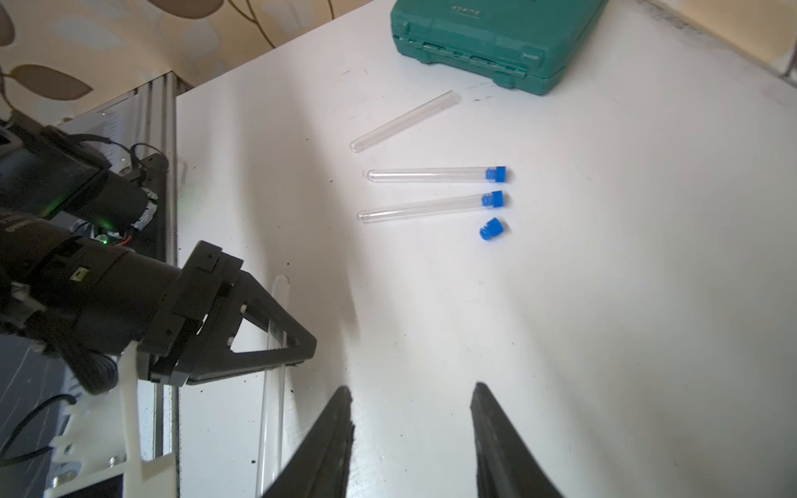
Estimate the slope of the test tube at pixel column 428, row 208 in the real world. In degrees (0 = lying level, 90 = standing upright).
0 degrees
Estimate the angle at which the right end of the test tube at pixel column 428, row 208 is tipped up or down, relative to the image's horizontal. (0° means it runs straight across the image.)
Up by 8 degrees
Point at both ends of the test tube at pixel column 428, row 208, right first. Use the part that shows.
column 504, row 198 and column 357, row 218
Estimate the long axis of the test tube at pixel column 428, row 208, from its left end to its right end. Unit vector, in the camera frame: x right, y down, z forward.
(0.98, -0.11, -0.18)
